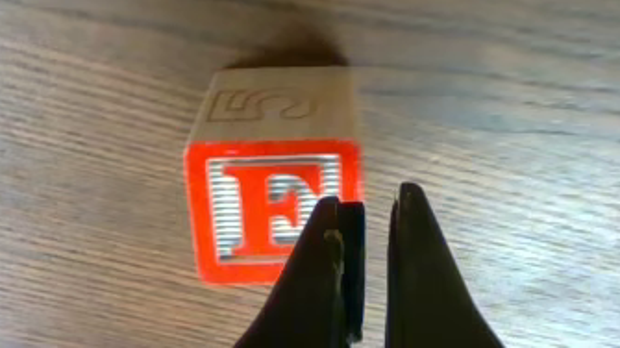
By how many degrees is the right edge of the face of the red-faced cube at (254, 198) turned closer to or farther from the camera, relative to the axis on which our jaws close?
0°
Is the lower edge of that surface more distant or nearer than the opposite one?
More distant
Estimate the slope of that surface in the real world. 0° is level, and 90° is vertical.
9°
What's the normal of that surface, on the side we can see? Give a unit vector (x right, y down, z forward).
(-0.06, 0.41, -0.91)
